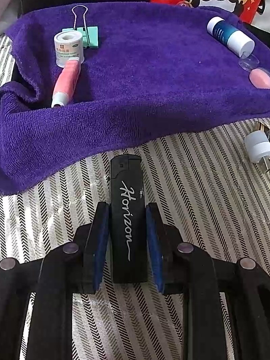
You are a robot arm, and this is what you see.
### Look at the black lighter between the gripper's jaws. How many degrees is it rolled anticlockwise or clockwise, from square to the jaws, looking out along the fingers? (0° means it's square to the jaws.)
Anticlockwise by 3 degrees

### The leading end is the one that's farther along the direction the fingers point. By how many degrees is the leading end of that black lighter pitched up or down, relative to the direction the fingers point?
Up by 50 degrees

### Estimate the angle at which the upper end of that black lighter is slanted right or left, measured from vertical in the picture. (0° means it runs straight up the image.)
Left by 2 degrees

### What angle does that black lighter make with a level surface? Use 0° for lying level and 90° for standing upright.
6 degrees

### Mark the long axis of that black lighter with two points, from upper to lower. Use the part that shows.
column 125, row 153 and column 131, row 284

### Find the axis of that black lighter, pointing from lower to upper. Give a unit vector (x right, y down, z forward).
(-0.05, -0.95, 0.29)

